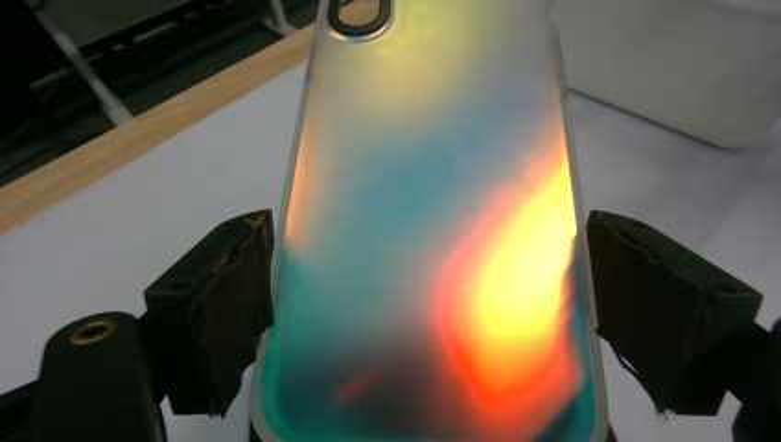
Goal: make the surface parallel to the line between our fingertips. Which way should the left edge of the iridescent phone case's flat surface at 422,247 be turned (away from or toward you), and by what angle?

Turn it toward me by 5°.

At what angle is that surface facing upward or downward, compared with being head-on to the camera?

Upward by 18°.

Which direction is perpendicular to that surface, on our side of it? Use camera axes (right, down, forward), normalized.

[-0.09, -0.37, -0.93]

